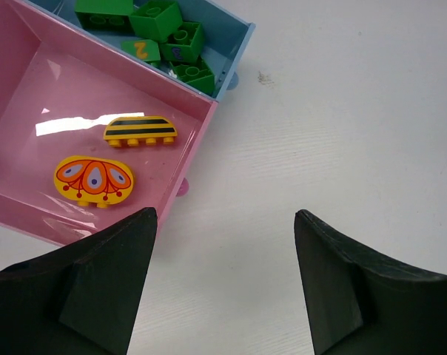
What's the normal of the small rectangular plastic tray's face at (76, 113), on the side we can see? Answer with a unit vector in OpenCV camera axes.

x=0.22, y=0.00, z=-0.98

